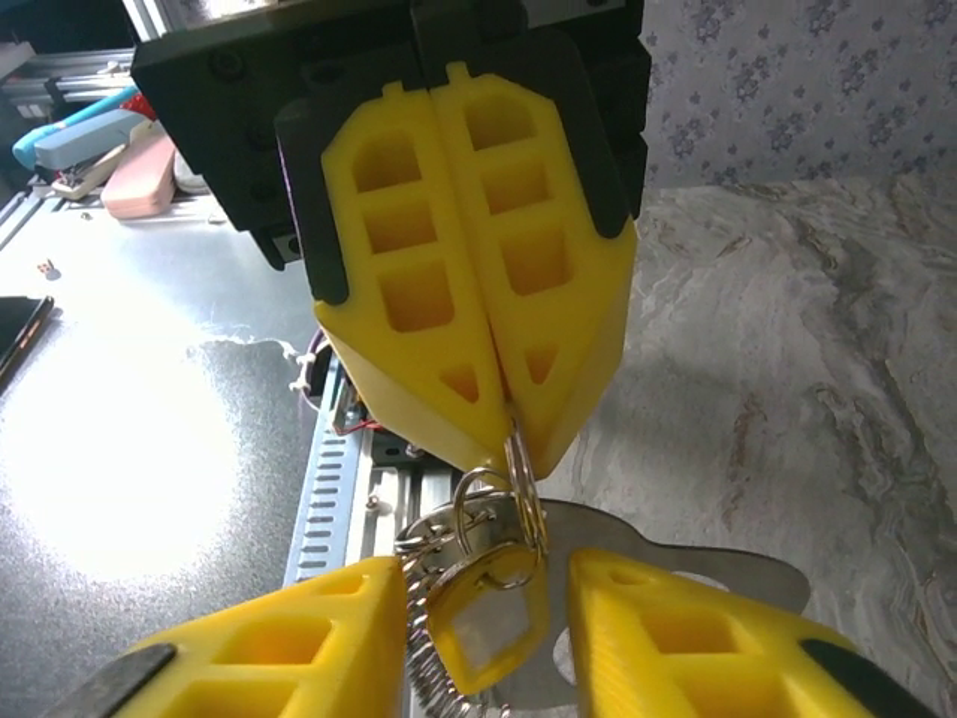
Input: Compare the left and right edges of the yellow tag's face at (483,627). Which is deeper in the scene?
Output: Right.
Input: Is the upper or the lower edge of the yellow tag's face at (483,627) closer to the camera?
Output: Upper.
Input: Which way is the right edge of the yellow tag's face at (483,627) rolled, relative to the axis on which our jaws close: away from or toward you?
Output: Away.
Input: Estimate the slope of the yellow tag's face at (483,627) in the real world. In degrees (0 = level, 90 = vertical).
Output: 62 deg.
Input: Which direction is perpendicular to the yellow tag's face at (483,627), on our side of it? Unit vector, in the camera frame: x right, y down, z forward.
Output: (0.26, 0.30, -0.92)
